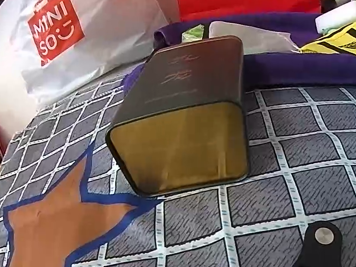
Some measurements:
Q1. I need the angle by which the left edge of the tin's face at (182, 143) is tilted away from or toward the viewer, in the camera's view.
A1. away by 7 degrees

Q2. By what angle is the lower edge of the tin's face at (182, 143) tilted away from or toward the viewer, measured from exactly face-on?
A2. away by 41 degrees

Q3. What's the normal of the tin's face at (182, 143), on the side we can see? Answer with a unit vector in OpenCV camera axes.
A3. (-0.11, 0.62, -0.78)

